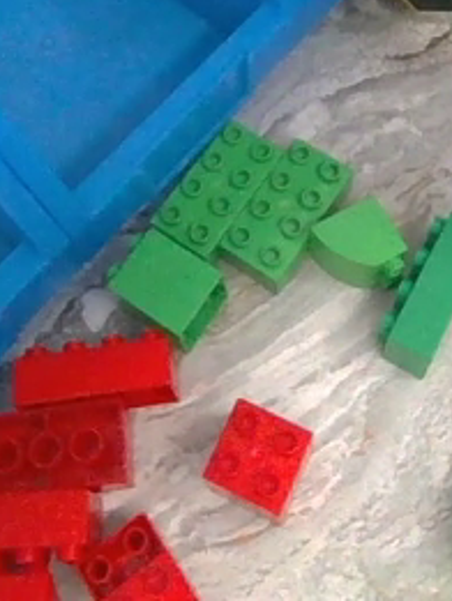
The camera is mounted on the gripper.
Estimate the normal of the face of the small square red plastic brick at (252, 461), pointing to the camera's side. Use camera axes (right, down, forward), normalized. [-0.09, -0.26, -0.96]
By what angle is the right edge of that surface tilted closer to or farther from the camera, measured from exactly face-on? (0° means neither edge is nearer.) closer to the camera by 4°
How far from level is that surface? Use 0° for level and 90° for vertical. 3°
